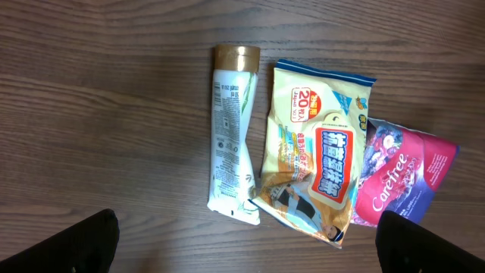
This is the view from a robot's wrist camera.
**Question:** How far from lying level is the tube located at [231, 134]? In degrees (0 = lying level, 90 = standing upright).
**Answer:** 3°

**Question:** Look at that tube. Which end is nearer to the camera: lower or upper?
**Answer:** Upper

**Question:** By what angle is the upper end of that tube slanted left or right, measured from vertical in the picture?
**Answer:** 2° right

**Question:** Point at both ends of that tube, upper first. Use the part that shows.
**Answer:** [234, 45] and [228, 223]

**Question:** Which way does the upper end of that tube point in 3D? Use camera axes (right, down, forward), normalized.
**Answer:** (0.04, -0.94, -0.34)

